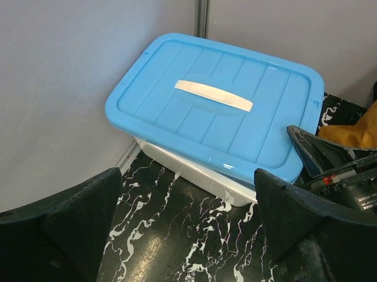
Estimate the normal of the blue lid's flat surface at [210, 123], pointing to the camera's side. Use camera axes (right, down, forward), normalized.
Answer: (-0.06, -0.48, -0.87)
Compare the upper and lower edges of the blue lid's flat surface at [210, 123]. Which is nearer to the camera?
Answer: lower
